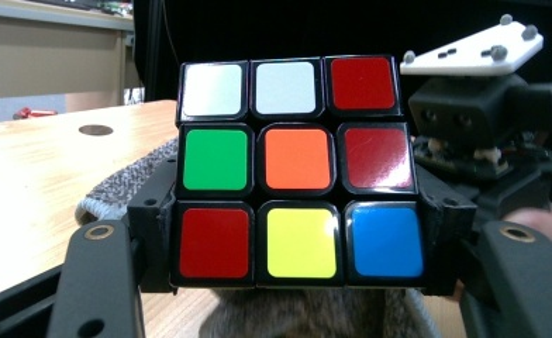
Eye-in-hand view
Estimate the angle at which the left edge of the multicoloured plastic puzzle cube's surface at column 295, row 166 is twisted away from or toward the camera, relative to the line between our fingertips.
Away from the camera by 4 degrees.

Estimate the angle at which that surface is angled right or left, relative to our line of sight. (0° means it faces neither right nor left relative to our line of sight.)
Right by 4 degrees.

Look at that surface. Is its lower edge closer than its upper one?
Yes.

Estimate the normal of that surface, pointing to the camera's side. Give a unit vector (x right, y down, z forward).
x=0.01, y=-0.23, z=-0.97

